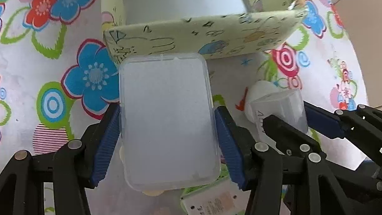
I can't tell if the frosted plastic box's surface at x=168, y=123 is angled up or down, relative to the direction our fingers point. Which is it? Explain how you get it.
Normal (right, down, forward): [0.15, -0.11, -0.98]
Fingers: [-0.13, -0.50, 0.86]
Result: Up.
